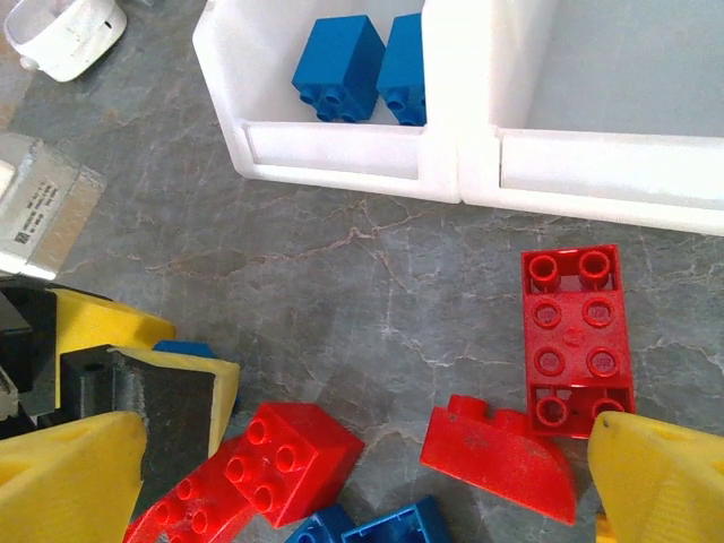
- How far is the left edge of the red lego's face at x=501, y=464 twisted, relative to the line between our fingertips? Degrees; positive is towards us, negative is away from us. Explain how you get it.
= Normal (right, down, forward): x=-0.45, y=-0.28, z=-0.85
Line between the fingertips: x=1.00, y=0.00, z=-0.01
Result: -26
